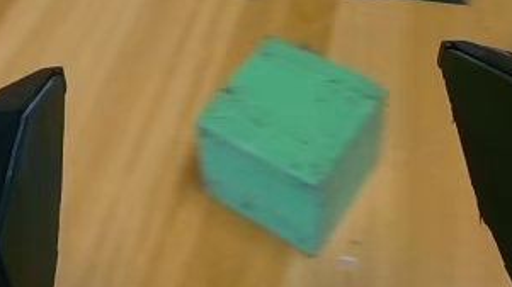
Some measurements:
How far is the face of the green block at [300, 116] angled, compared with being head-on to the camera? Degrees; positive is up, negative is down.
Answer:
36
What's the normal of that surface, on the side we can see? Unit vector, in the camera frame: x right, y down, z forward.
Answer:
(-0.03, -0.56, -0.83)
